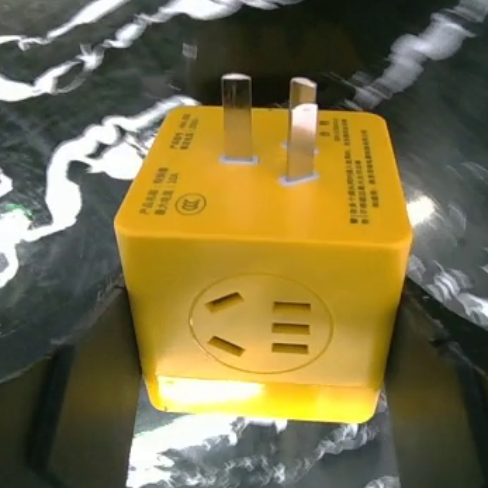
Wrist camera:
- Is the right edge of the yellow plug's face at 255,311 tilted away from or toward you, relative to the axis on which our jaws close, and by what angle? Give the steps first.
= Normal (right, down, forward): (-0.10, 0.58, -0.81)
Line between the fingertips: (1.00, 0.01, -0.05)
Result: toward me by 3 deg
